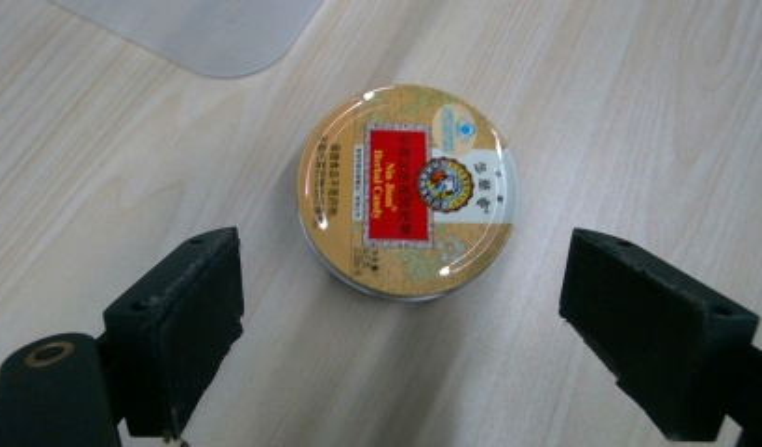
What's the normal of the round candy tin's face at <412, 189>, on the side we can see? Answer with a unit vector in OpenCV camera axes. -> x=0.07, y=-0.25, z=-0.97
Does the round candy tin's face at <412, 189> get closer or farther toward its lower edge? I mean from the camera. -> closer
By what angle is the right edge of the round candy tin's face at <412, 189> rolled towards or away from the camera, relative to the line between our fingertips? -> away by 2°
